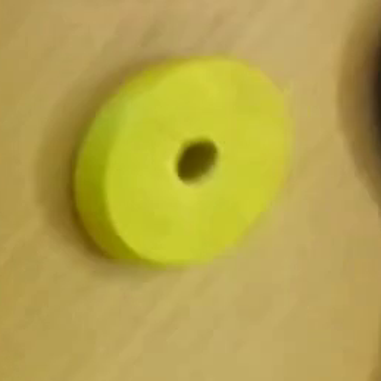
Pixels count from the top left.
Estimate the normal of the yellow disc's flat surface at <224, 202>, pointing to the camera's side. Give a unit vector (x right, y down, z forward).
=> x=0.57, y=0.15, z=-0.81
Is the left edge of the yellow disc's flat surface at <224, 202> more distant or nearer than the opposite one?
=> nearer
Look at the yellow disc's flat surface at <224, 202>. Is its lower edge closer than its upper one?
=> no
